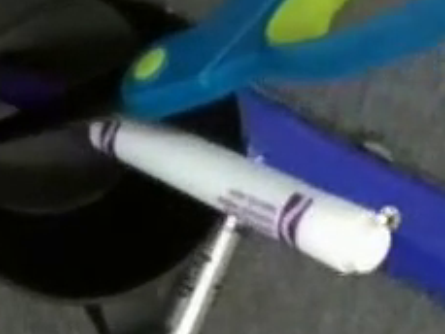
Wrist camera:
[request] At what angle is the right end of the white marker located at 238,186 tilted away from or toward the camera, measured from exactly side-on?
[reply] Toward by 38°
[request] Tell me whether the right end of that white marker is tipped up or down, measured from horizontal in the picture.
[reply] Down
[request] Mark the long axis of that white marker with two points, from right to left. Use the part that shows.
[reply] 387,253 and 93,120
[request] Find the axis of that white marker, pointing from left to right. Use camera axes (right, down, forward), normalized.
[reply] [0.71, 0.33, -0.62]
